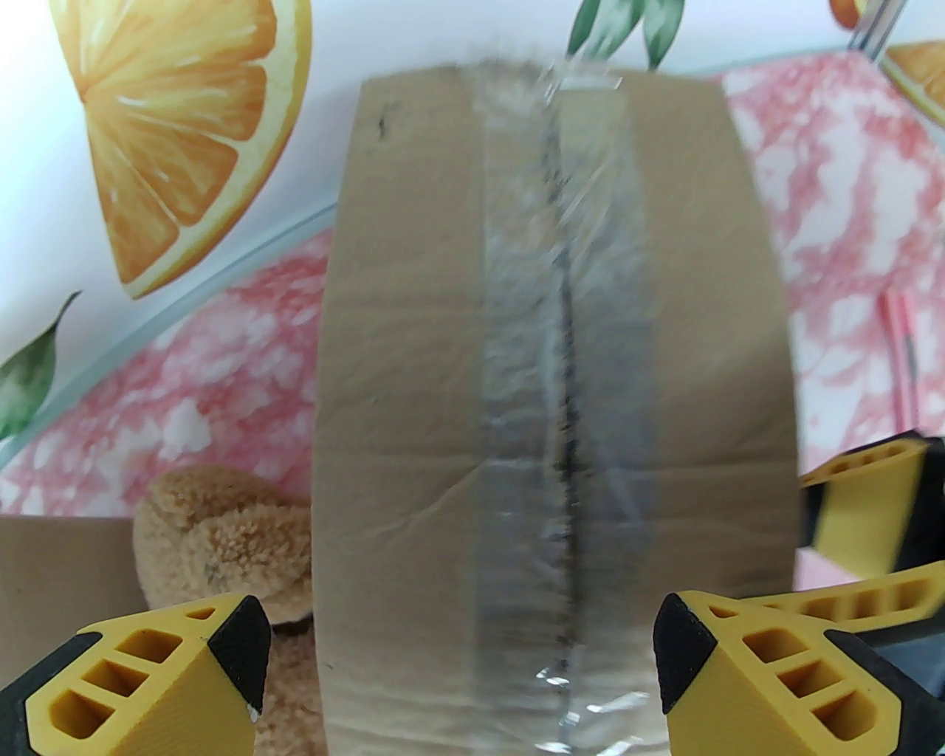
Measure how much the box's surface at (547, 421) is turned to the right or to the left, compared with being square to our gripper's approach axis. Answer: Left by 10°.
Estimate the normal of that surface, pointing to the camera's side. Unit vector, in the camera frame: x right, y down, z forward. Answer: (-0.06, -0.20, -0.98)
